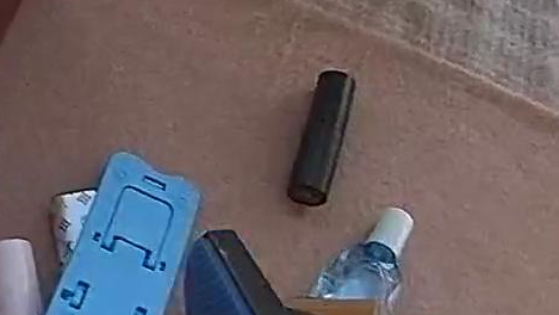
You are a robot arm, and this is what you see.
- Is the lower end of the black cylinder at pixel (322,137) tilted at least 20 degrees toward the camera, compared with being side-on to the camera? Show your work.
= Ends: lower (303,204); upper (338,70)
Axis, upper to lower (right, down, forward): (-0.26, 0.86, -0.45)
Result: Yep.
